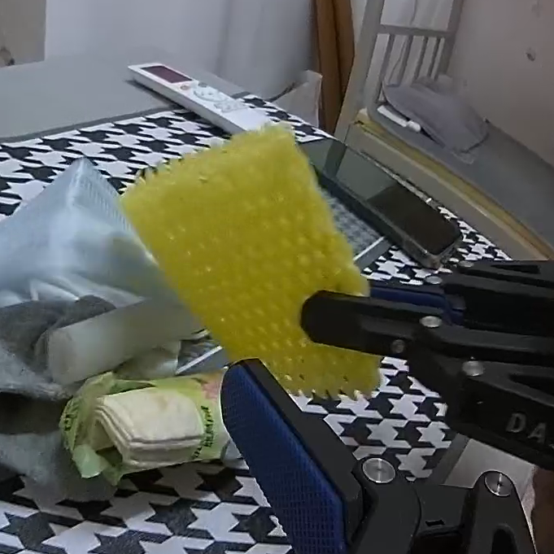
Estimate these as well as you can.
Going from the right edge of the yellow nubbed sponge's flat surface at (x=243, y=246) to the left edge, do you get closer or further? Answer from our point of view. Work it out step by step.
Normal (right, down, forward): x=-0.09, y=0.59, z=-0.81
Result: further
